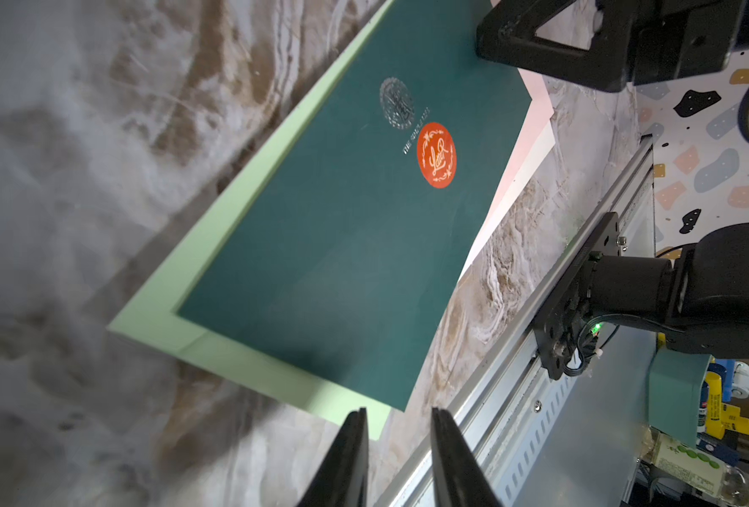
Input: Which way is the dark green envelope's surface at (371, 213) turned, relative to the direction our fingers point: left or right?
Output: right
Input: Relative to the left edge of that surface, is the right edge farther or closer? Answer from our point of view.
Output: farther
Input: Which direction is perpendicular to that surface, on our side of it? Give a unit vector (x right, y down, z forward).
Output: (0.54, 0.04, -0.84)
